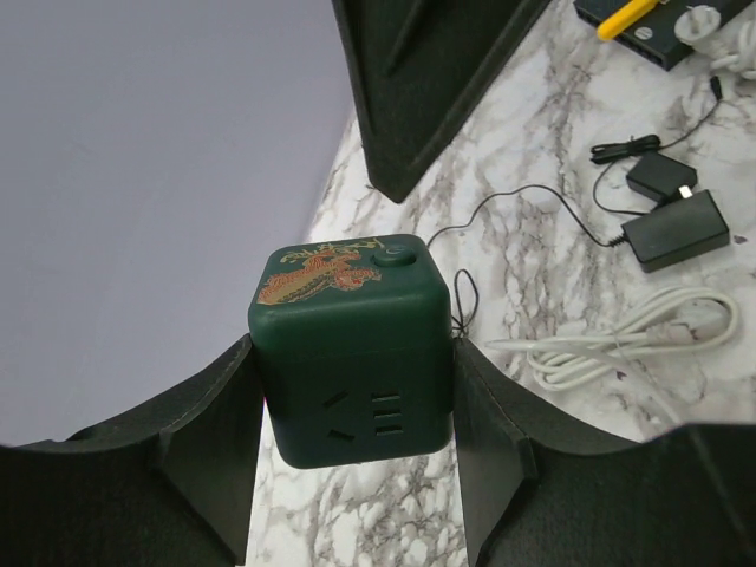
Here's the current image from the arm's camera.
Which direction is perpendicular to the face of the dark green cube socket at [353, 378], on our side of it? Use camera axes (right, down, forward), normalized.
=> [0.07, 0.39, -0.92]
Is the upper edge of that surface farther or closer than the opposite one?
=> Closer
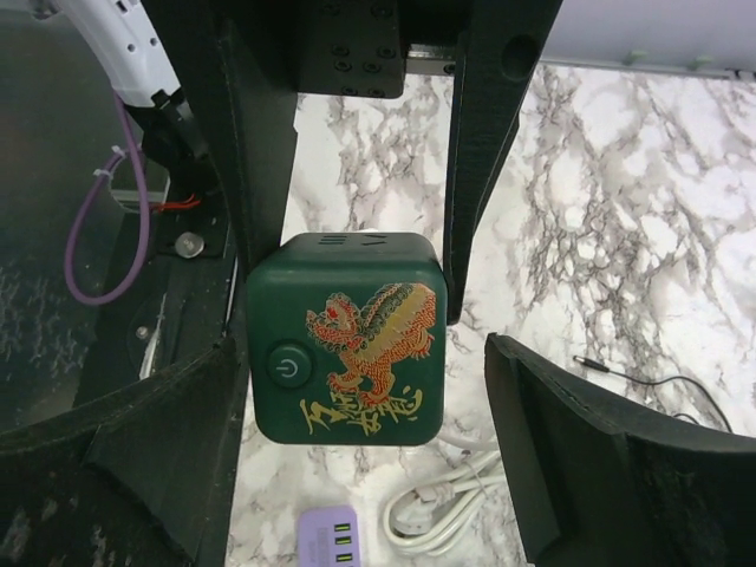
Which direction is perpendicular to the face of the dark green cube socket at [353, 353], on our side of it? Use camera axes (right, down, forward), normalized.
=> [-0.04, 0.25, -0.97]
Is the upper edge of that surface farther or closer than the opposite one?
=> Closer
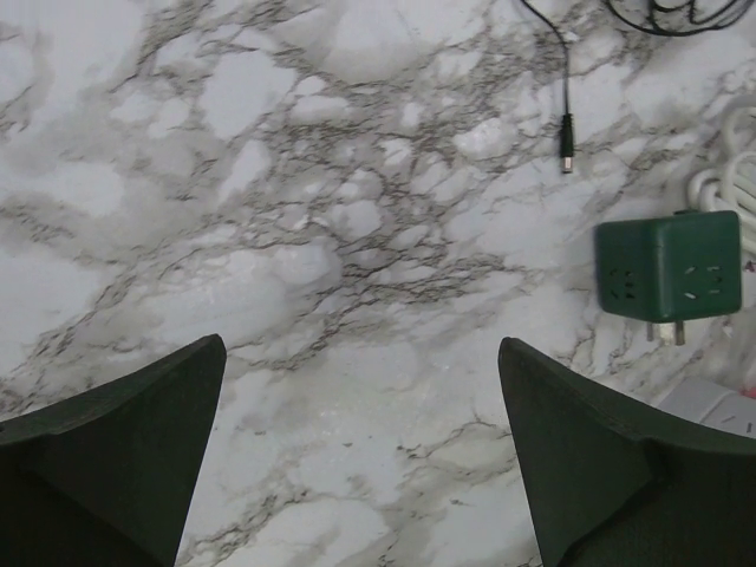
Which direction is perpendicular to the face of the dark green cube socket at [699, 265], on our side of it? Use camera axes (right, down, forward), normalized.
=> [0.07, 0.06, -1.00]
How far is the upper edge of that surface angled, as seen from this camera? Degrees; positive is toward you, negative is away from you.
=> 2
